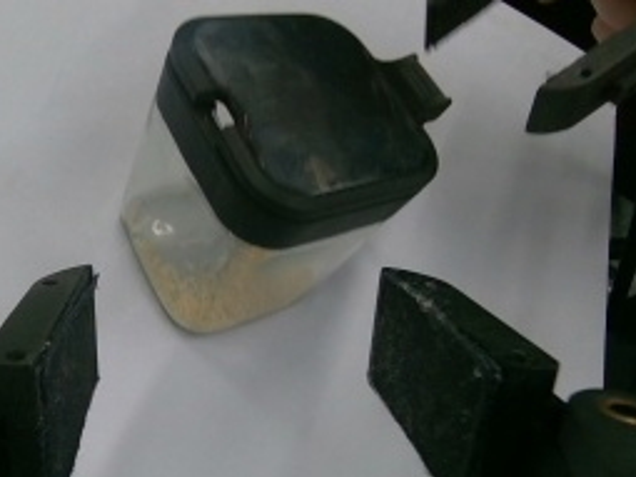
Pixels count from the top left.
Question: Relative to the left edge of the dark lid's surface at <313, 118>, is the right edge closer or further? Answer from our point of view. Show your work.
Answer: Normal (right, down, forward): [0.46, -0.49, -0.74]
Result: Further.

